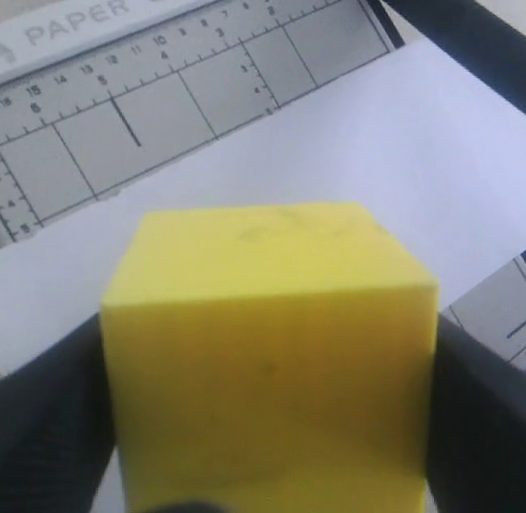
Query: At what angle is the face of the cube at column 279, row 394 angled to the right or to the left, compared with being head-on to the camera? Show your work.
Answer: Normal (right, down, forward): x=0.08, y=0.29, z=-0.95
Result: 8° to the right
